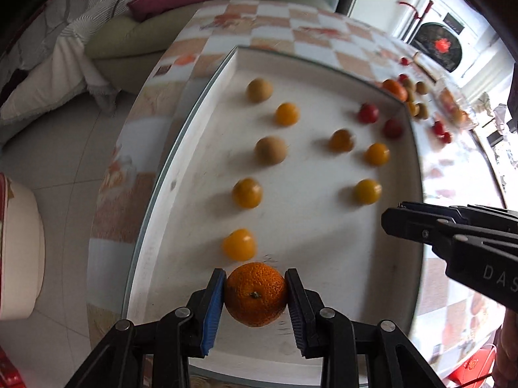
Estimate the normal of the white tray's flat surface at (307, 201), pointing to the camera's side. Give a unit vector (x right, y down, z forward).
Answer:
[0.07, -0.35, -0.94]
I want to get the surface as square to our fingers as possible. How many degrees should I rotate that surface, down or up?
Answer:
Turn it 28 degrees down.
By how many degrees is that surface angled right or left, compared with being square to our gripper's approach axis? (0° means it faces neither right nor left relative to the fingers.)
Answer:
2 degrees right.
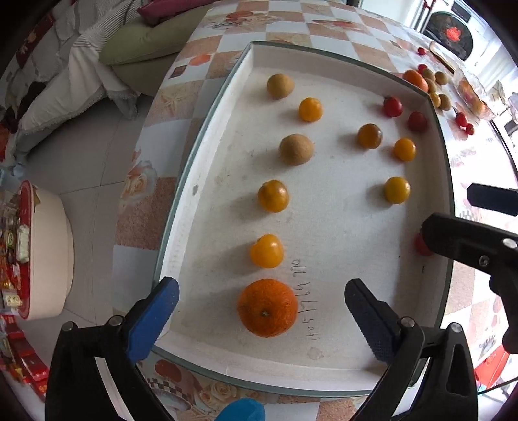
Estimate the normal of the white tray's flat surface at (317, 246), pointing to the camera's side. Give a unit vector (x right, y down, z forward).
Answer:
[-0.07, -0.24, -0.97]
